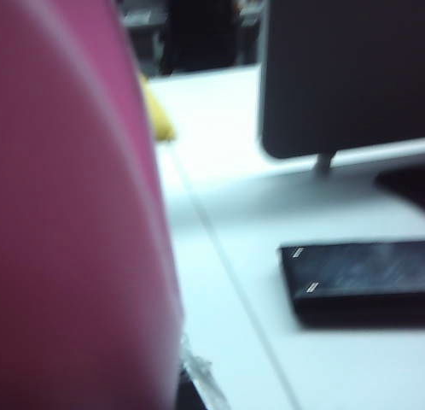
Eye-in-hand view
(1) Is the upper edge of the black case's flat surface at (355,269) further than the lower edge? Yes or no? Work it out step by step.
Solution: Normal (right, down, forward): x=-0.04, y=-0.86, z=-0.51
Result: Yes.
